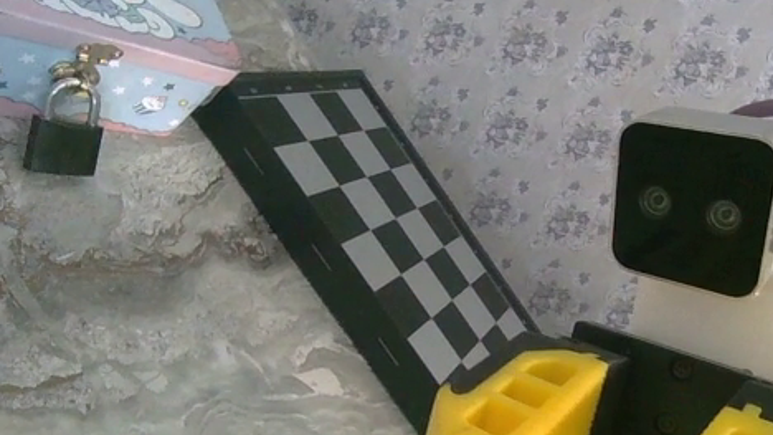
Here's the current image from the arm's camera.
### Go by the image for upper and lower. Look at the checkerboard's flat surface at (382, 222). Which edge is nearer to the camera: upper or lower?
Lower

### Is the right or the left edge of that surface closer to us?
Left

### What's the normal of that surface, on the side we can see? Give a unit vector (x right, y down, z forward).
(0.68, -0.52, -0.52)

